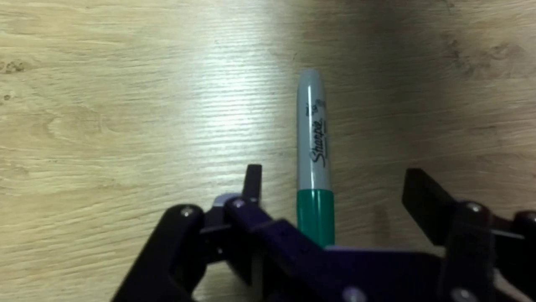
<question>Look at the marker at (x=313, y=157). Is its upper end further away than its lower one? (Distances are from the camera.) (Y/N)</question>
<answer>Y</answer>
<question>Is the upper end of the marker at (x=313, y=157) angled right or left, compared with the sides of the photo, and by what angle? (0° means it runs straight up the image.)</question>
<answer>Left by 2 deg.</answer>
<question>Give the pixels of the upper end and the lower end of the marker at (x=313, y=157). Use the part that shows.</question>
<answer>(x=309, y=69) and (x=316, y=246)</answer>
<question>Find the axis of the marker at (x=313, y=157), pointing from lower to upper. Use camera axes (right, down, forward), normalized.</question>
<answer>x=0.01, y=-0.95, z=0.31</answer>
